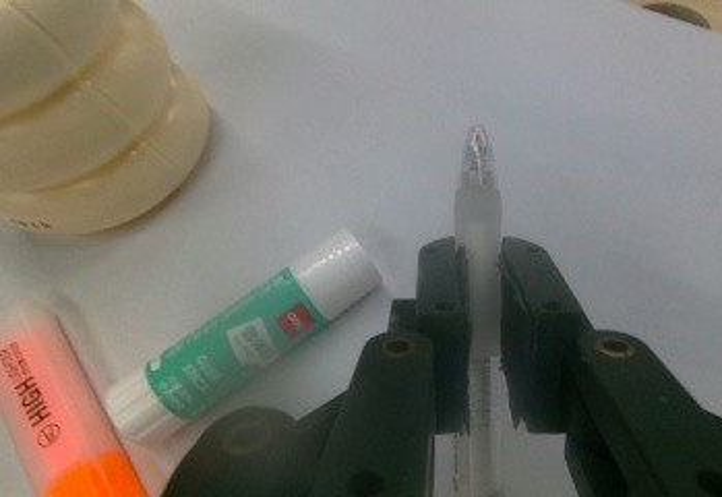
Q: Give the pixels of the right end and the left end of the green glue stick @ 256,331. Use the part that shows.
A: 366,253 and 117,428
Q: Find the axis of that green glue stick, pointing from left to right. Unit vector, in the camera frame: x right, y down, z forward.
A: (0.81, -0.58, 0.09)
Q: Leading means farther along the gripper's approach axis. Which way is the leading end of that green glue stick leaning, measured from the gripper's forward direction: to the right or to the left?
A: To the right.
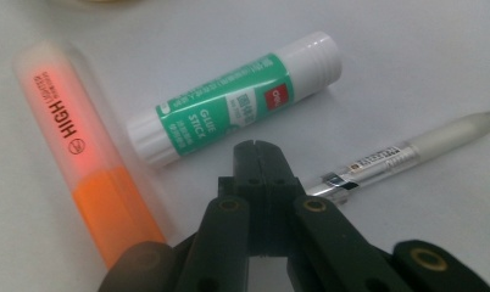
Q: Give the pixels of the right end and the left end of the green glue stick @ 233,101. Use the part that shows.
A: 338,53 and 133,147
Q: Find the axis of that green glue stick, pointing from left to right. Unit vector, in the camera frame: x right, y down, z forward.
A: (0.89, -0.43, 0.14)
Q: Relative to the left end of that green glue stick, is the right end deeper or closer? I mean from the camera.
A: Deeper.
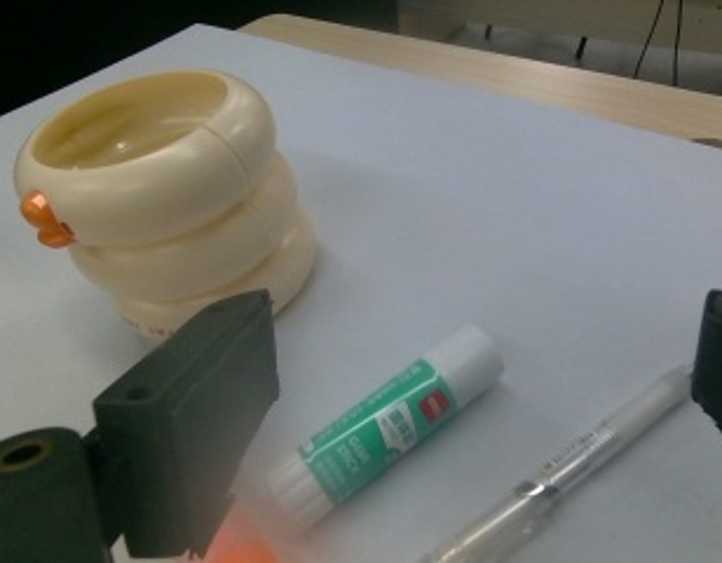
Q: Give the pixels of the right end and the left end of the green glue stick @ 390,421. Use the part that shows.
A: 492,340 and 276,510
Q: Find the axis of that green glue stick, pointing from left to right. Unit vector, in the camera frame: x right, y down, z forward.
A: (0.81, -0.53, 0.25)
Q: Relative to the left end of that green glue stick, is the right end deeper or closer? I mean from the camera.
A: Deeper.
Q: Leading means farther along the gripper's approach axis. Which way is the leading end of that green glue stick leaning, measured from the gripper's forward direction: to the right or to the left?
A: To the right.
